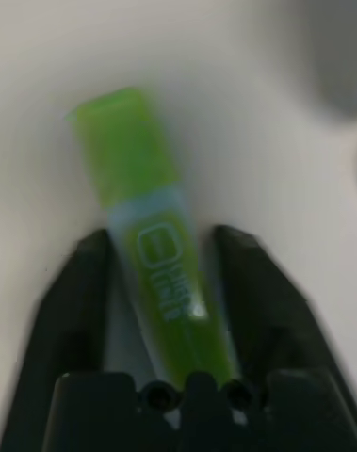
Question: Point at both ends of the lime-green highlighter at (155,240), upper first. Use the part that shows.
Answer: (110,93) and (202,391)

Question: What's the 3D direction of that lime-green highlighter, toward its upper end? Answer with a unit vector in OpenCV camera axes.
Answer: x=-0.30, y=-0.95, z=0.06

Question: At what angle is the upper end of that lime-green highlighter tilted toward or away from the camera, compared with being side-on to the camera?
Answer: 3° away from the camera

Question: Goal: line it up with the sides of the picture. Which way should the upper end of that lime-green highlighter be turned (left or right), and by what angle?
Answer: turn it 17° right

